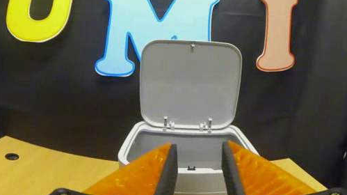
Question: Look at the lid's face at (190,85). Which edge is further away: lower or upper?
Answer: The lower edge.

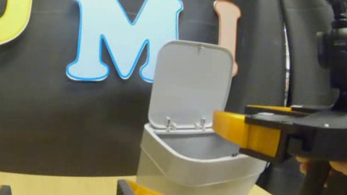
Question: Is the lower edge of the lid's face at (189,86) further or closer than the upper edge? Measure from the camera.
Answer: Further.

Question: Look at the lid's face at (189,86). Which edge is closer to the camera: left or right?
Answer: The left edge.

